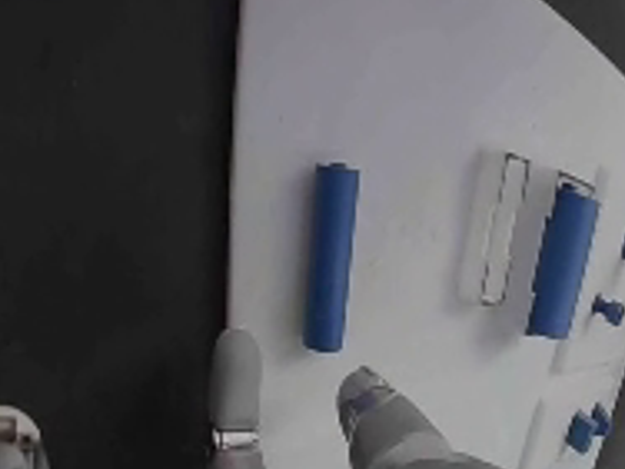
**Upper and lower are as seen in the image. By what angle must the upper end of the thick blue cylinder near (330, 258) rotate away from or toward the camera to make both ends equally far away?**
turn it away from the camera by 11 degrees

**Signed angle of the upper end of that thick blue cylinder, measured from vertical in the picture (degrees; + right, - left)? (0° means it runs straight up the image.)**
5

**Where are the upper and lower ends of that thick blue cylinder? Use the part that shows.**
(338, 164) and (323, 351)

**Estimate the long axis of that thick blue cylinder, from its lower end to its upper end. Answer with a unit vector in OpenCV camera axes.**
x=0.08, y=-0.98, z=-0.15

